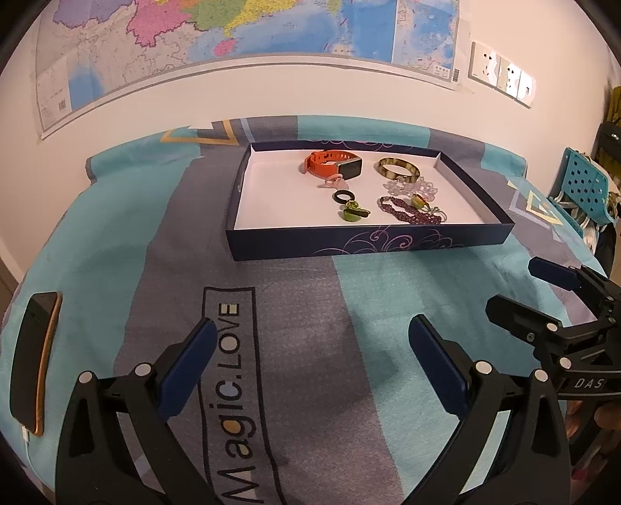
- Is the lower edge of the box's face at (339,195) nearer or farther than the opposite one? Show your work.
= Normal (right, down, forward): [0.04, -0.68, -0.73]
Result: Nearer.
